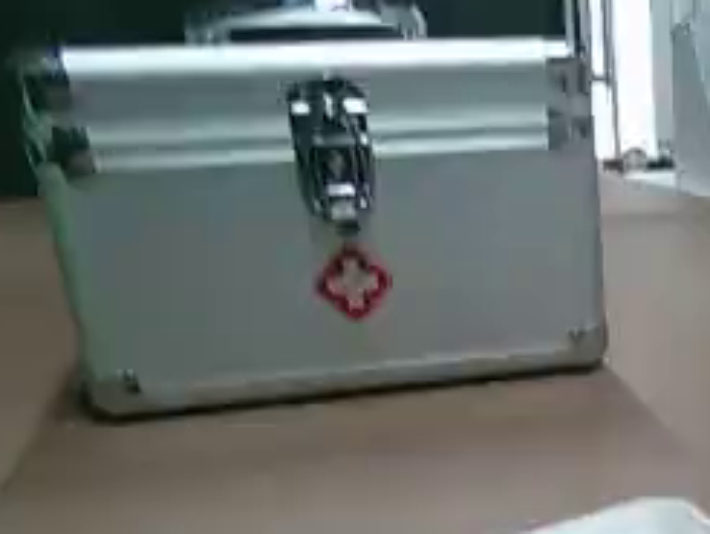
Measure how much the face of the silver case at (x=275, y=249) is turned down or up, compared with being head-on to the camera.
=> 7 degrees down
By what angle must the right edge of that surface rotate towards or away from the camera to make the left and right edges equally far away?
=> 0 degrees
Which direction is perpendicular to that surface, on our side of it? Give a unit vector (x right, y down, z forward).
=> (0.05, 0.14, -0.99)
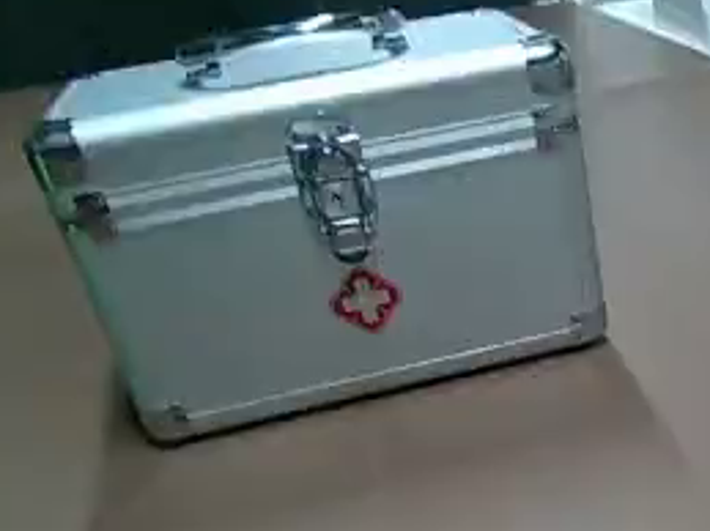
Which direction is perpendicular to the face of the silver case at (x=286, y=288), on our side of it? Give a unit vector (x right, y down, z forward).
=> (0.08, 0.29, -0.95)
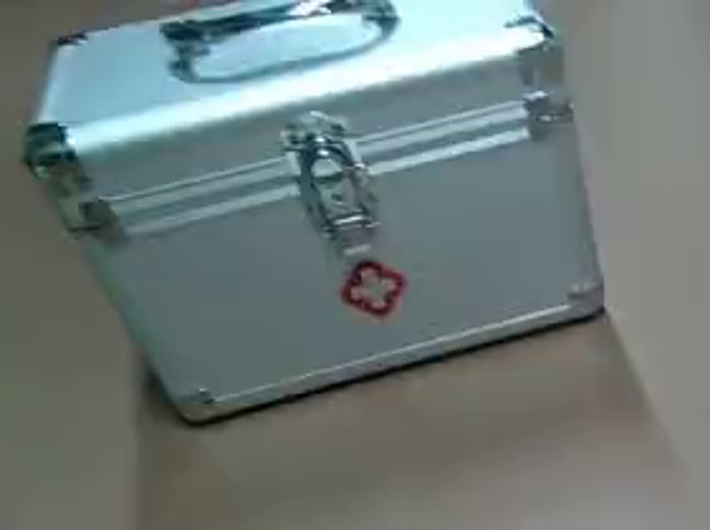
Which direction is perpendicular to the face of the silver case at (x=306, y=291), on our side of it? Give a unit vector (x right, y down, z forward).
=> (0.07, 0.42, -0.90)
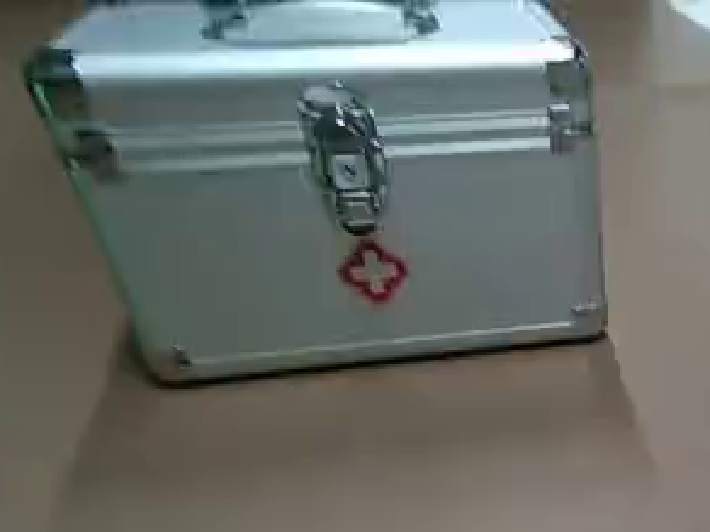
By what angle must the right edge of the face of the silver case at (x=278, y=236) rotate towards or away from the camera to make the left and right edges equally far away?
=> turn it 5 degrees away from the camera
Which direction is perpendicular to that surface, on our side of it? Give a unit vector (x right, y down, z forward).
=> (-0.03, 0.35, -0.94)
